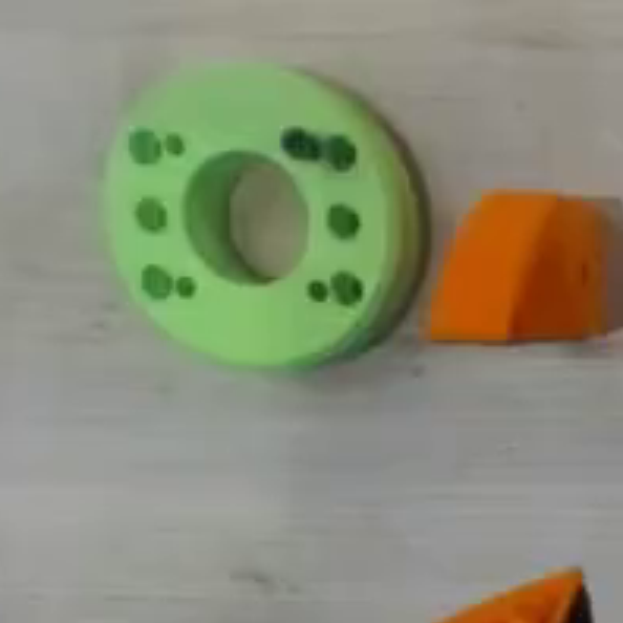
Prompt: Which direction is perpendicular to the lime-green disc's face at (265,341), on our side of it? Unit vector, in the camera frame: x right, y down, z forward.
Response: (-0.46, 0.02, -0.89)

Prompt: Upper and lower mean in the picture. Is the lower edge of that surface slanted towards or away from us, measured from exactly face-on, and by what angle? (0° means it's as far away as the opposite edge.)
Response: 3° away from us

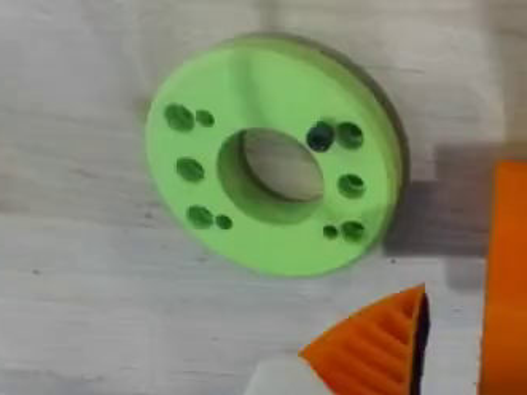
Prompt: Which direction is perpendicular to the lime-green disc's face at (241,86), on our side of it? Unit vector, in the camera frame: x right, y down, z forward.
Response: (-0.34, 0.45, -0.83)

